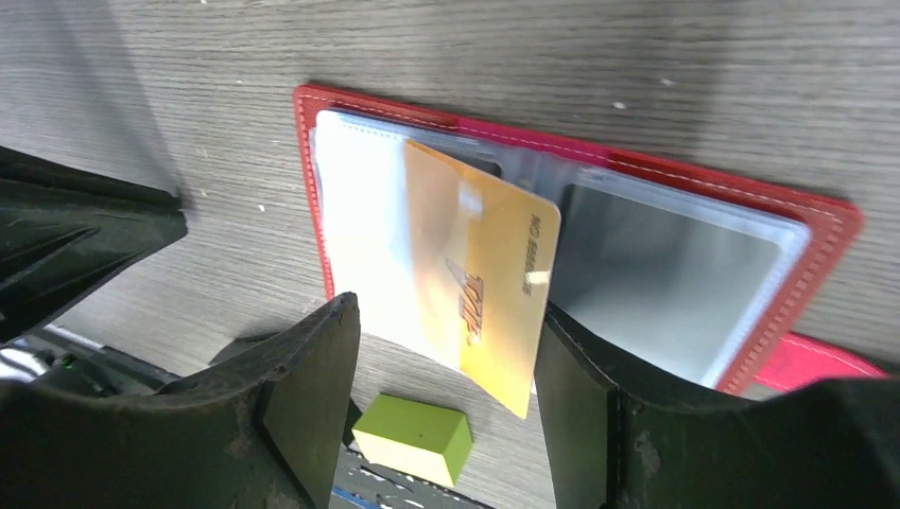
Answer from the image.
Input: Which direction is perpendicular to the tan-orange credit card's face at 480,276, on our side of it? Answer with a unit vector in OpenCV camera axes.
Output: (-0.71, 0.38, -0.59)
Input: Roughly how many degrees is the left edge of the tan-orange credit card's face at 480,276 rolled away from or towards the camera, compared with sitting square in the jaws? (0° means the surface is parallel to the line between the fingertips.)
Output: Away by 45°.
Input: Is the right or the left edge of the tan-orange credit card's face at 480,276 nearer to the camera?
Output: Right.
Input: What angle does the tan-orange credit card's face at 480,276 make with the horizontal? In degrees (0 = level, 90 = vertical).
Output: 21°.
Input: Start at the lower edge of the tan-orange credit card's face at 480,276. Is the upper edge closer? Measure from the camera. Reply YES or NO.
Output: YES
